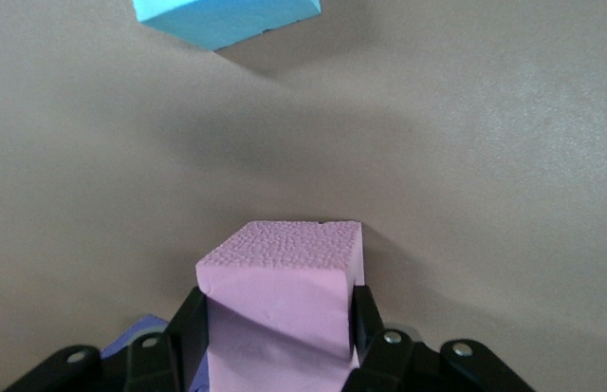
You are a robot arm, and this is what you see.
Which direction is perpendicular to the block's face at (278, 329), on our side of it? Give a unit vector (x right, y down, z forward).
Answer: (-0.20, 0.17, -0.96)
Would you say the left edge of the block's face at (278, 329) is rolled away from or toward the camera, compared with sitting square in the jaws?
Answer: away
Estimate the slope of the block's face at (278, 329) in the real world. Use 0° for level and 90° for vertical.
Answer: 2 degrees
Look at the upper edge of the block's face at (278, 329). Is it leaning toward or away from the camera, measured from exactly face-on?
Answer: toward
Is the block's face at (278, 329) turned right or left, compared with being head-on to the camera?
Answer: left
